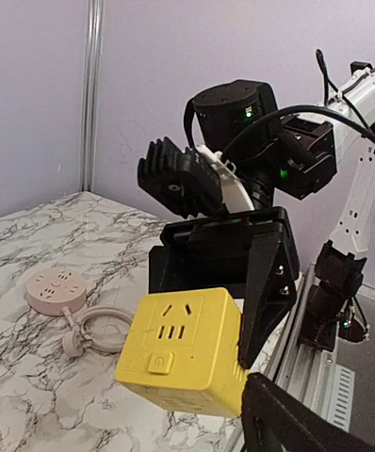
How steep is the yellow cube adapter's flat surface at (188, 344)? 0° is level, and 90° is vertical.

40 degrees

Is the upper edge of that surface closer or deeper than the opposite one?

deeper

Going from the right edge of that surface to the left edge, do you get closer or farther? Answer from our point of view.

farther

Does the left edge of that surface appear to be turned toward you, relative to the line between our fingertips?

no

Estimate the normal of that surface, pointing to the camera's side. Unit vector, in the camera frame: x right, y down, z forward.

x=-0.44, y=-0.65, z=-0.61

